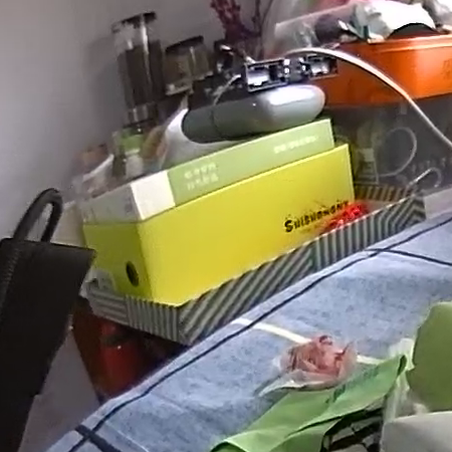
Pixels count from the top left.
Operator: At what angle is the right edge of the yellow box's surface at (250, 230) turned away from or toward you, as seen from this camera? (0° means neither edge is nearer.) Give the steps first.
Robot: Normal (right, down, forward): (0.55, 0.05, -0.83)
Result: 36 degrees away
